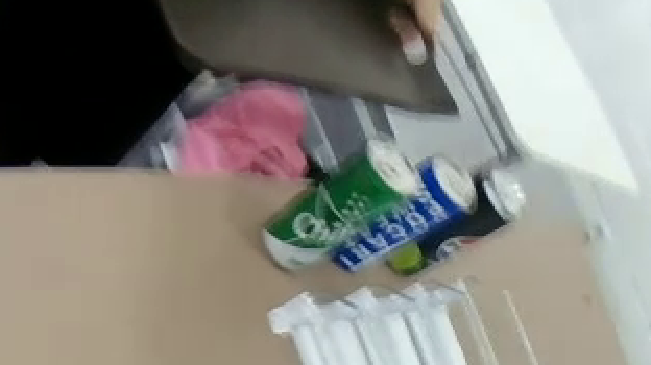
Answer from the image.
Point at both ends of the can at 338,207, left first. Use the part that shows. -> 271,258 and 405,158
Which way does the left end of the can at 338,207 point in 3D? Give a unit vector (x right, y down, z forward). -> (-0.65, 0.52, 0.55)
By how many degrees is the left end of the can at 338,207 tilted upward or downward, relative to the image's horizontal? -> 36° down
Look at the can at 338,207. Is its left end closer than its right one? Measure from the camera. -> No
